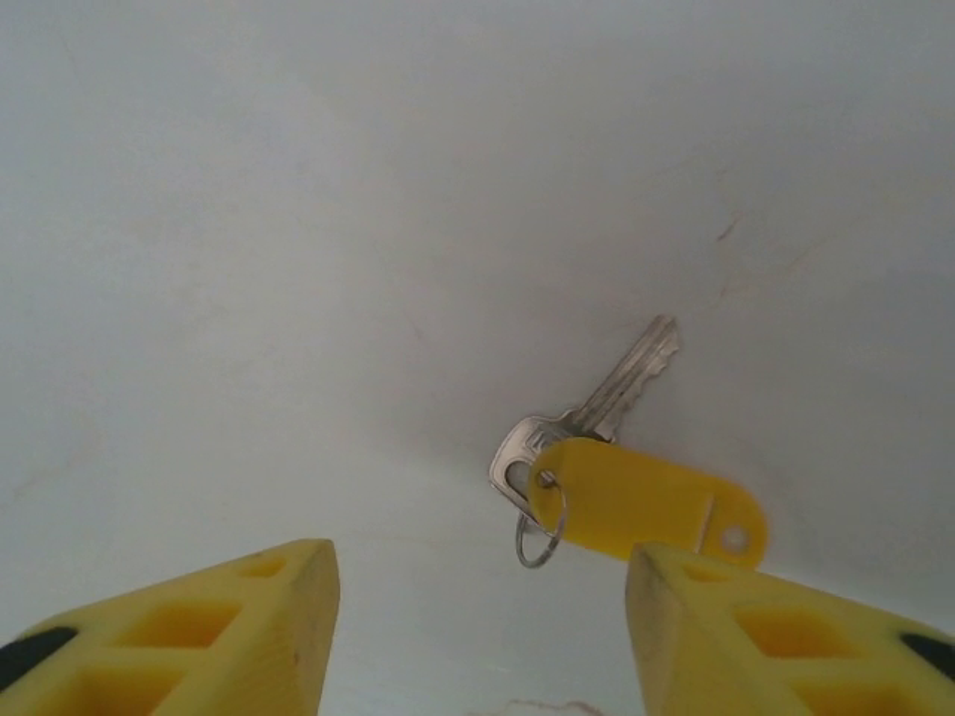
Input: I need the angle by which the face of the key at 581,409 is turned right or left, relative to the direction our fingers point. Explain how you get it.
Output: Normal (right, down, forward): x=-0.25, y=-0.16, z=-0.95
Fingers: x=0.01, y=-0.45, z=0.89
Result: 18° left.
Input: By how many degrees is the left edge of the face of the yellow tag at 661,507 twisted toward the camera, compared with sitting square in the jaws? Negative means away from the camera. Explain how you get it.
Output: Normal (right, down, forward): x=-0.15, y=-0.12, z=-0.98
Line between the fingertips: x=1.00, y=0.01, z=0.00
Result: -9
